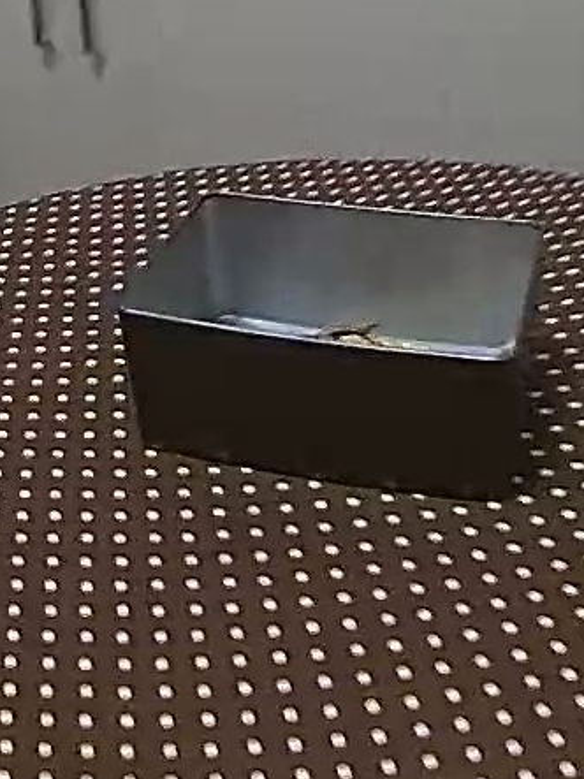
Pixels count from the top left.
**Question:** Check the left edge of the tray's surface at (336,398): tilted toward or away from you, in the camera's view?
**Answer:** Away.

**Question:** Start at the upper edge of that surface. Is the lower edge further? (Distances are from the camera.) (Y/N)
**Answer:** Y

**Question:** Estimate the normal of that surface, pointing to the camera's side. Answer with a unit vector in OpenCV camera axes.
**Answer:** [-0.29, 0.61, -0.74]

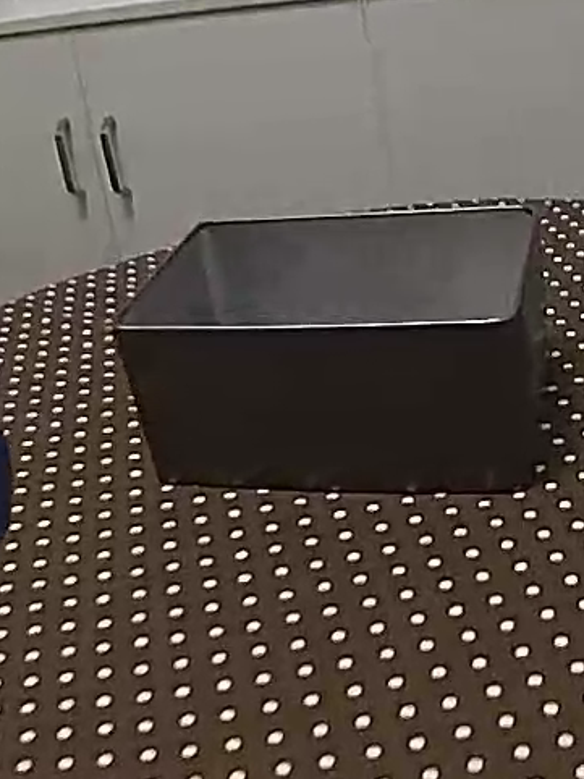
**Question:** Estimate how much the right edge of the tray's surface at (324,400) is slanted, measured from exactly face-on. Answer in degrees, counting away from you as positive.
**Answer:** -17

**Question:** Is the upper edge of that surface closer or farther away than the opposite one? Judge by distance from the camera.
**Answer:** Closer.

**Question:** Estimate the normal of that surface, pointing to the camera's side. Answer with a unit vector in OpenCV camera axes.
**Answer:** [-0.28, 0.53, -0.80]

